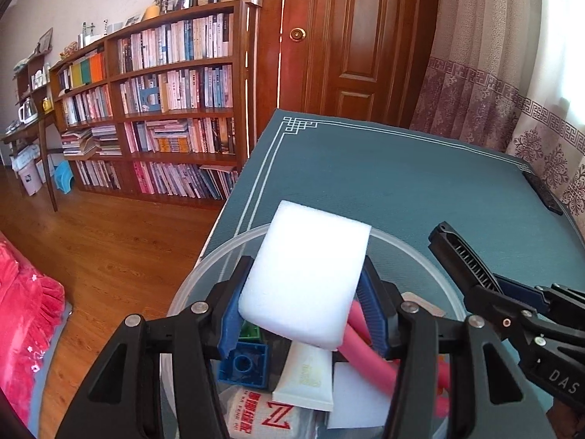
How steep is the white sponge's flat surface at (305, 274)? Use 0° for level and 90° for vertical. 15°
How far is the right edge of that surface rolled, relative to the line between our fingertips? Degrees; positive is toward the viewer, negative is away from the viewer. -3
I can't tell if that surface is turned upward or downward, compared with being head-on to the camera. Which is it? upward
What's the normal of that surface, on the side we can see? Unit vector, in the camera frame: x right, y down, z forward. [0.03, -0.50, -0.86]
